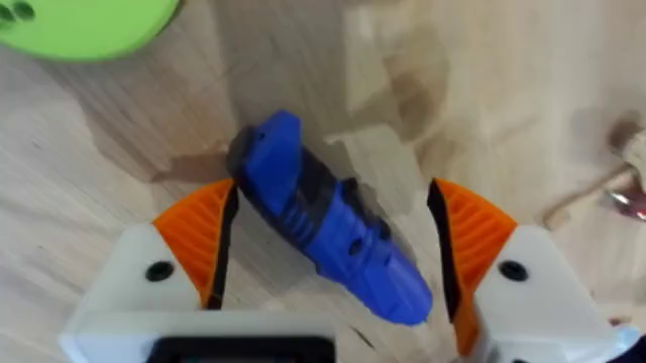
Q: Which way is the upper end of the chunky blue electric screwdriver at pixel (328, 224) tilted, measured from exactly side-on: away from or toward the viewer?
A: toward the viewer
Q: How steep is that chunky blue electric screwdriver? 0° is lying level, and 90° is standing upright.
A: 2°
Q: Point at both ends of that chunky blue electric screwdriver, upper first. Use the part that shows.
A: (240, 131) and (421, 323)
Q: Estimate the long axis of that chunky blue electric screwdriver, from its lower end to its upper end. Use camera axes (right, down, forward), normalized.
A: (-0.53, -0.62, -0.58)
